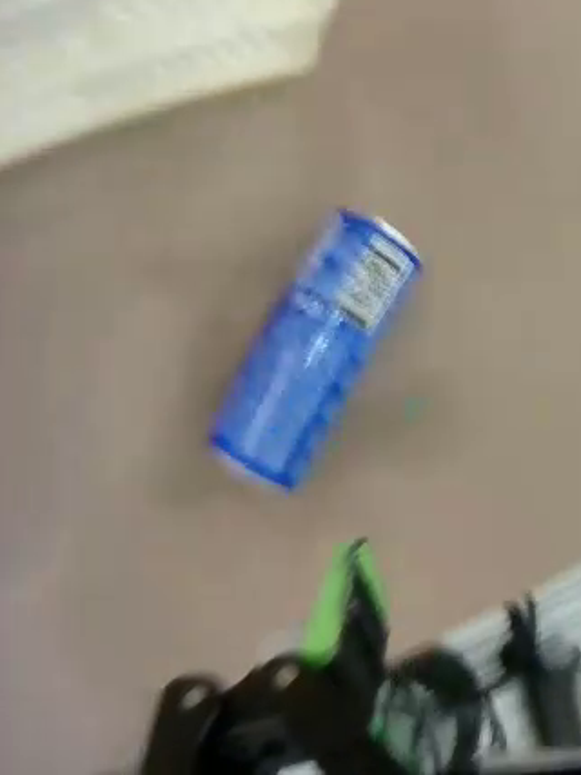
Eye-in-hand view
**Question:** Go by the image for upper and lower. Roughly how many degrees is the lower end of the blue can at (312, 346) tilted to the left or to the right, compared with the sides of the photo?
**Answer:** 29 deg left.

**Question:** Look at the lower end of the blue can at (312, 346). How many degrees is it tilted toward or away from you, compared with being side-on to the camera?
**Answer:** 1 deg away.

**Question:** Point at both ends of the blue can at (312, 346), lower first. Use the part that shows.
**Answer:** (246, 472) and (386, 223)

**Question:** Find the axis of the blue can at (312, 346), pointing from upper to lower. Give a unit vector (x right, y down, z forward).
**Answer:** [-0.49, 0.87, 0.09]

